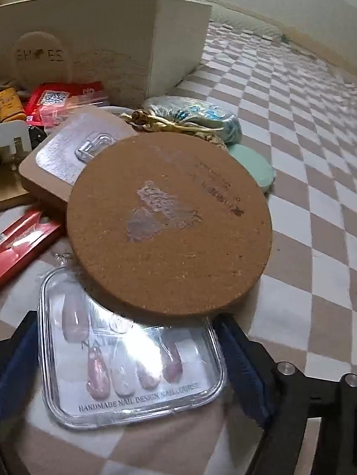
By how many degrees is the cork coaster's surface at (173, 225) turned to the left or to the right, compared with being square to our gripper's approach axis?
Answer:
To the left by 2°.
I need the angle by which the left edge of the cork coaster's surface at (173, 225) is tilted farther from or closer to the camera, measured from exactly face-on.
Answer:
Closer to the camera by 8°.
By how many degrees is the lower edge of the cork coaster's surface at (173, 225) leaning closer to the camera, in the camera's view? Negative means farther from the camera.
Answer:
25
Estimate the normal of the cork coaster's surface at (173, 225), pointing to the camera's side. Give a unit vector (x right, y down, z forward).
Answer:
(0.14, -0.37, -0.92)
